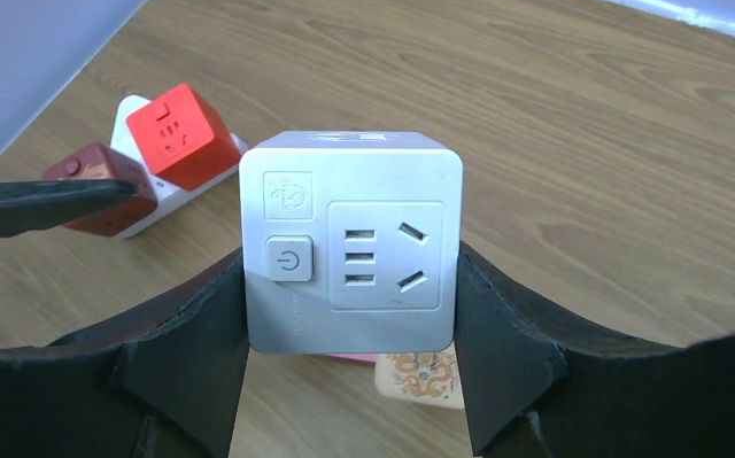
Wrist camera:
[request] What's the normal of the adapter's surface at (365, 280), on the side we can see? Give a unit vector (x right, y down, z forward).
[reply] [0.03, 0.22, -0.97]
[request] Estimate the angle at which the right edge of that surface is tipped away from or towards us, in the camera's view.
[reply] 2° away from us
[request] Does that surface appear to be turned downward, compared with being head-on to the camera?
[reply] yes
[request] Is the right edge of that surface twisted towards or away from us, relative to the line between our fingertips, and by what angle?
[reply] 2° away from us
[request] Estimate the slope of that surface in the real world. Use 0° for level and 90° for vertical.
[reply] 35°
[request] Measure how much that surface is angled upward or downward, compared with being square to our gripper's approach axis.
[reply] 41° upward
